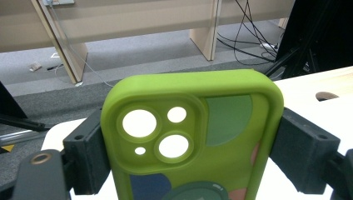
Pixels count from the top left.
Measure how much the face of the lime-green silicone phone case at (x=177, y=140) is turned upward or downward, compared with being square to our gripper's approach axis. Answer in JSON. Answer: {"direction": "down", "degrees": 4}
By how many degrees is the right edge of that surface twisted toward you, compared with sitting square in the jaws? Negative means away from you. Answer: -6
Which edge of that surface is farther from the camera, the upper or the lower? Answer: The lower edge.
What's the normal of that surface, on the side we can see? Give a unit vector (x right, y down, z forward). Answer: (0.11, 0.37, -0.92)
